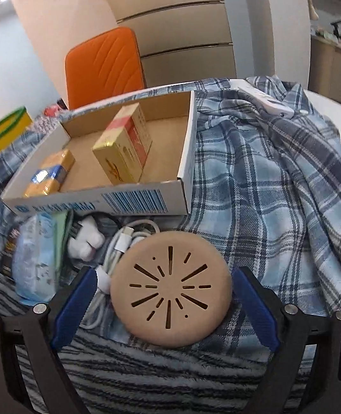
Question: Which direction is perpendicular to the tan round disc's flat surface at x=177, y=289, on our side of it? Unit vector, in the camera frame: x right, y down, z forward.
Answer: x=-0.12, y=-0.54, z=-0.83

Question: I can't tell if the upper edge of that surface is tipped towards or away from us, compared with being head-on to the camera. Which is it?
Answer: away from us

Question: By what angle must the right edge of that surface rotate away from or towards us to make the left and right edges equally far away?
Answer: turn it 5 degrees away from us

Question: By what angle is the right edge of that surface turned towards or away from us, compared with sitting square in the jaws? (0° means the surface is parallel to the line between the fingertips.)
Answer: 8 degrees towards us

